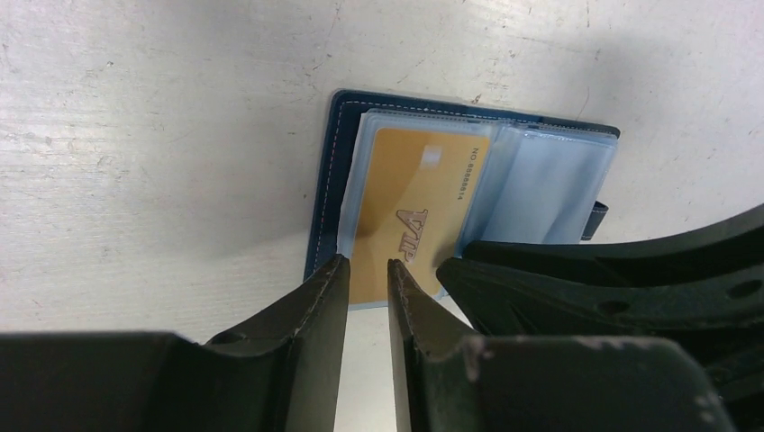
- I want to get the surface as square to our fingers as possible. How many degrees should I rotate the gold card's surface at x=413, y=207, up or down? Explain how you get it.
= Normal (right, down, forward): [0.36, 0.49, -0.79]
Fingers: [0.01, -0.77, 0.64]
Result: turn it down by 18 degrees
